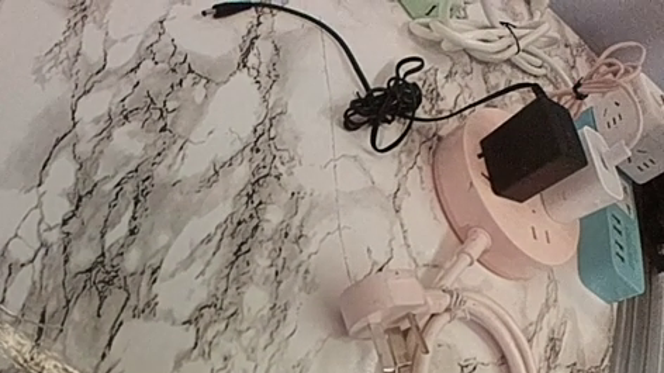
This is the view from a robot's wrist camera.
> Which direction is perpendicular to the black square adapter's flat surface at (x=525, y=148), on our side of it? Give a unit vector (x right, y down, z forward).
[-0.84, -0.13, -0.53]
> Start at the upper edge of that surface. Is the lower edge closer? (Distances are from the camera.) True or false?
true
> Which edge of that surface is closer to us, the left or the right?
right
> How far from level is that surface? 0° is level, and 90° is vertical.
85°
